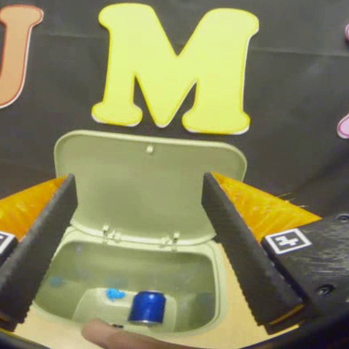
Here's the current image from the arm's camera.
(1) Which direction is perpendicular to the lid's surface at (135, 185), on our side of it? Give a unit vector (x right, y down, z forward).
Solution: (0.01, 0.63, -0.78)
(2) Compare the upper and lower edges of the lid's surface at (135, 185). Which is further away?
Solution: The lower edge
